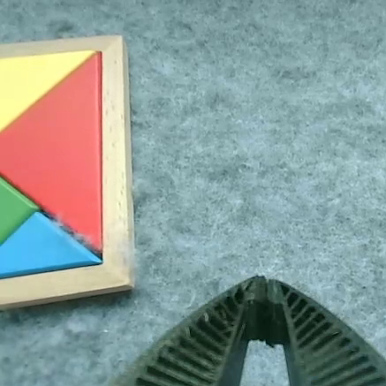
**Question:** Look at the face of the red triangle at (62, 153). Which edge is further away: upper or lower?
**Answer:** Upper.

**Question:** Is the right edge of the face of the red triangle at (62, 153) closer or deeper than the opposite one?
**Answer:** Closer.

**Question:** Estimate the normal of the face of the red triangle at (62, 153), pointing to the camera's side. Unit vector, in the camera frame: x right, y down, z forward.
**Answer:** [-0.13, -0.41, -0.90]

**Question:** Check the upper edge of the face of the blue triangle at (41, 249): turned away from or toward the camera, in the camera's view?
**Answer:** Away.

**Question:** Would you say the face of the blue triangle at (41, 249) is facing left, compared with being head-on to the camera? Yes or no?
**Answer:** Yes.

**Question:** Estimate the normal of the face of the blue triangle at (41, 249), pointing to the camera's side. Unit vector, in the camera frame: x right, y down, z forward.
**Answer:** [-0.15, -0.41, -0.90]

